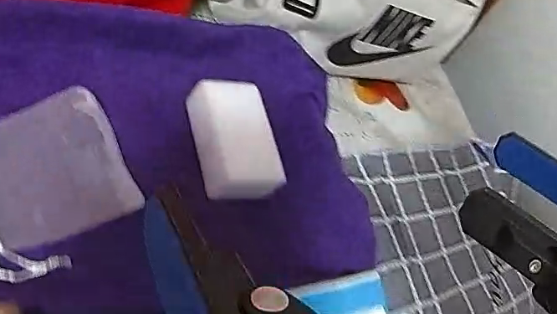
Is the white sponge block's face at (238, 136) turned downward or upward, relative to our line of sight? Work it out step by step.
Normal (right, down, forward): [0.54, -0.45, -0.72]
Result: Upward.
